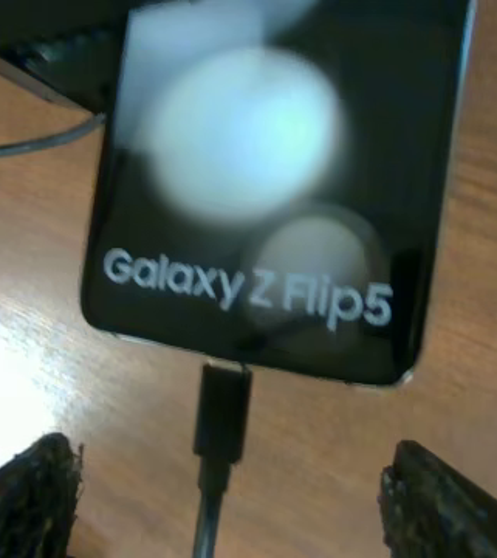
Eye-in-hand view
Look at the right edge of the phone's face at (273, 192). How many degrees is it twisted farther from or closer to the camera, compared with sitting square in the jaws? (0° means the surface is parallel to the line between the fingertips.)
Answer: Closer by 18 deg
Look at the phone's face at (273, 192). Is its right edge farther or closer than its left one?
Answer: Closer
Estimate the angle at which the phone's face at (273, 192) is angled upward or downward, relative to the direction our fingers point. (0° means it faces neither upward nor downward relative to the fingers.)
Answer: Up by 28 deg
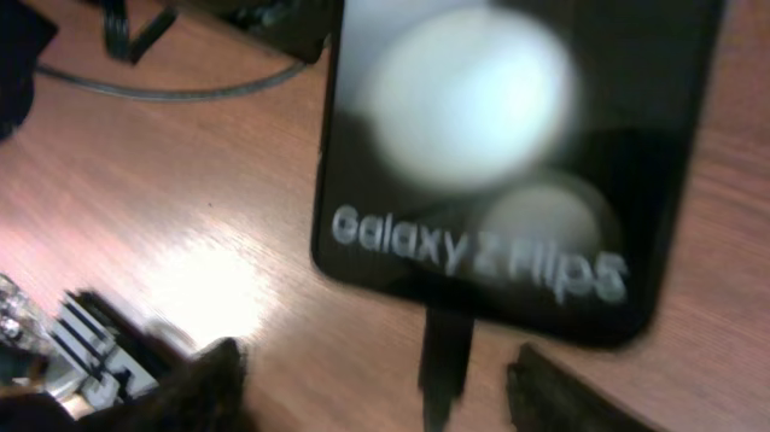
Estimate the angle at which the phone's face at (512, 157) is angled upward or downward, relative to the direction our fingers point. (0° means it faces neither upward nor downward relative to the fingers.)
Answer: Up by 21 deg
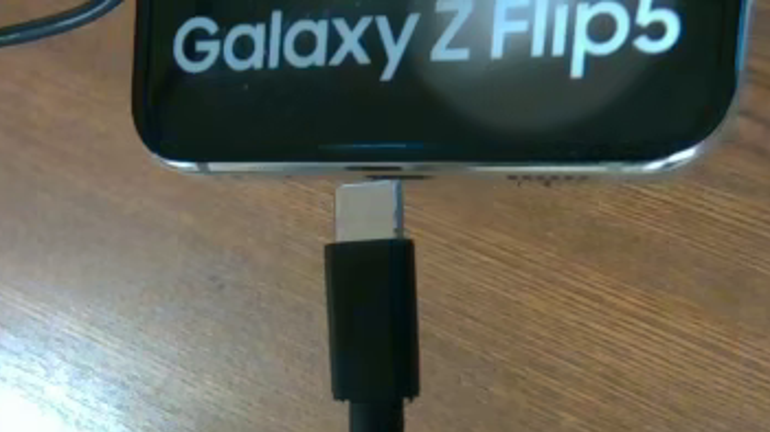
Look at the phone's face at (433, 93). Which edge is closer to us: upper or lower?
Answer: Lower
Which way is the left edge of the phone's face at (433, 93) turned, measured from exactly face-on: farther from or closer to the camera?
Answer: Farther
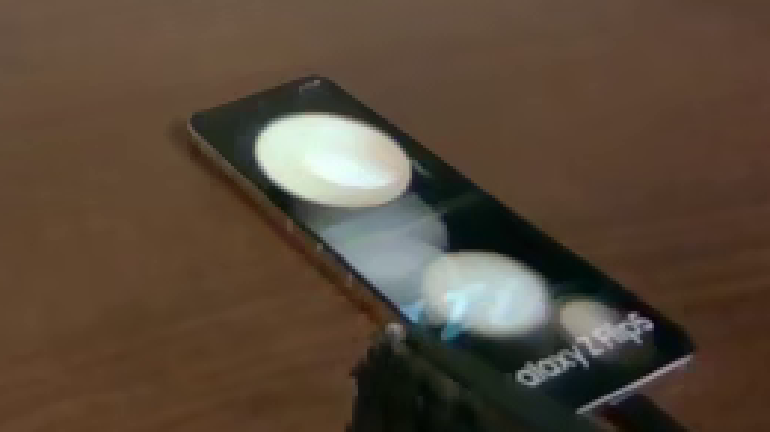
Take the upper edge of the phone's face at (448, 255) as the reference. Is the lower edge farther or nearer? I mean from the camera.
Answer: Nearer
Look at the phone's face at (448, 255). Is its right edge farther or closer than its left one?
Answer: Farther
